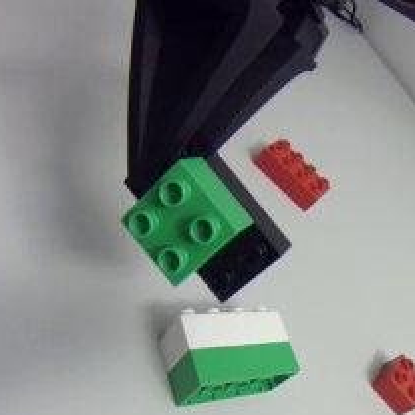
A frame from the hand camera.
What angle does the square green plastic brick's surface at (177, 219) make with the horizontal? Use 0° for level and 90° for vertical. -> 67°
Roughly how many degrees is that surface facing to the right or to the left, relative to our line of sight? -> to the left by 24°
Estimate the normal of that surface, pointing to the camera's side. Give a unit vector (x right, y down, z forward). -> x=-0.35, y=0.09, z=-0.93
